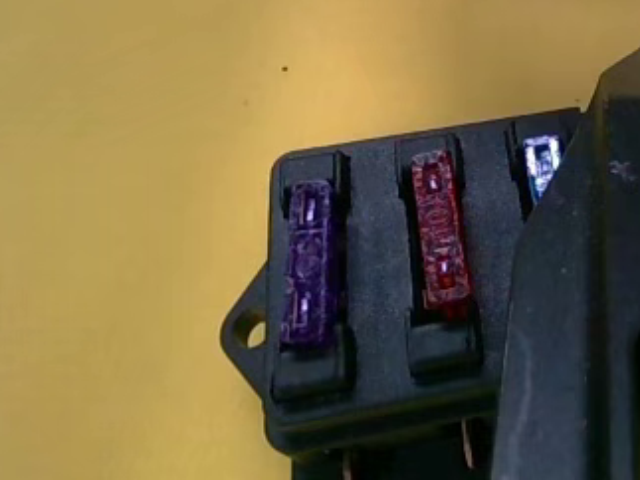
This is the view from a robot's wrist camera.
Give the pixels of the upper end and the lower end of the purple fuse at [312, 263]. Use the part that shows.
[313, 182] and [311, 349]
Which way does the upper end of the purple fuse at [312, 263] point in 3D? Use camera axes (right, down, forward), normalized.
(-0.03, -0.90, 0.43)
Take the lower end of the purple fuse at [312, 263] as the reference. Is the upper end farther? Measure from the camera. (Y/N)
Y
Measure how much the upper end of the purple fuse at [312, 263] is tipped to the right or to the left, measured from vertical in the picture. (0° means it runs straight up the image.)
to the right by 1 degree
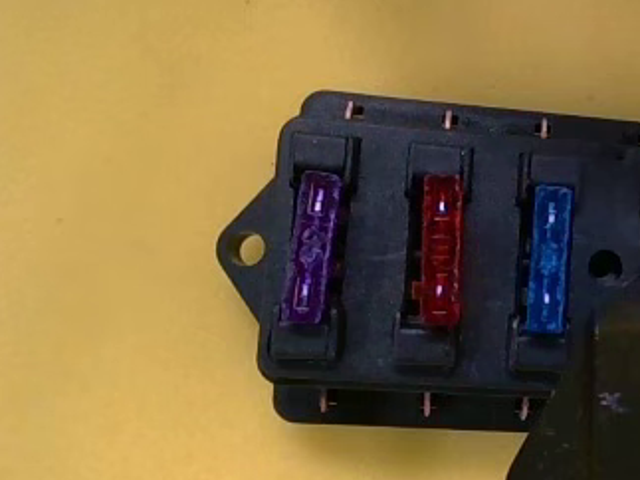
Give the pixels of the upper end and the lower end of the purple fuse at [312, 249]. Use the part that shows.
[324, 173] and [301, 325]
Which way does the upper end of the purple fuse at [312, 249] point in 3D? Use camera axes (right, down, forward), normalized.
(0.14, -0.98, 0.12)
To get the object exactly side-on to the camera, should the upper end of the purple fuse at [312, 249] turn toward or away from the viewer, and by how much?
turn it toward the viewer by 6 degrees
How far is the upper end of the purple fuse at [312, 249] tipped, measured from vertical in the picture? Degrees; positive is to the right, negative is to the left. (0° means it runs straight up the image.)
8
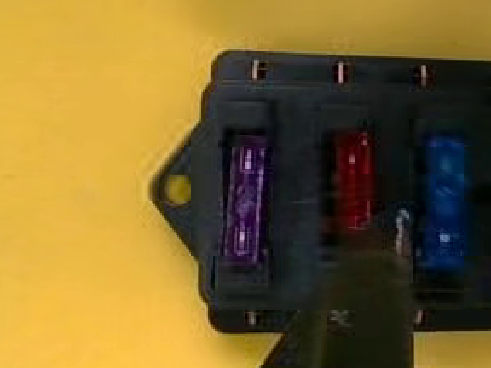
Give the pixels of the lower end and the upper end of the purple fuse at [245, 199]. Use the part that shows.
[241, 264] and [250, 134]
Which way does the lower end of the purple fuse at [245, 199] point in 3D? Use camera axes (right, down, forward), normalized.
(-0.06, 1.00, 0.05)
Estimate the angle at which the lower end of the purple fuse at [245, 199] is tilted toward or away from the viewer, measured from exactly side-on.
away from the viewer by 4 degrees
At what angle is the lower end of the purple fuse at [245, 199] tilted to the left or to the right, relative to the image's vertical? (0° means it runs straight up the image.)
to the left by 4 degrees
